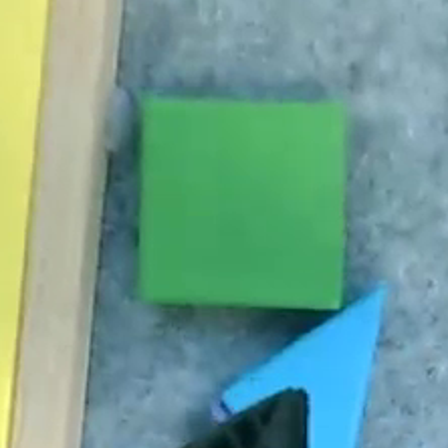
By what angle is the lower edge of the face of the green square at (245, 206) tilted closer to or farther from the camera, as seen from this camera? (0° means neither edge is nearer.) Closer to the camera by 1°
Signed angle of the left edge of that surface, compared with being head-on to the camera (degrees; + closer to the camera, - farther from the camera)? -8
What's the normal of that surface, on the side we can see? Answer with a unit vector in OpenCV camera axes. x=-0.17, y=0.00, z=-0.99
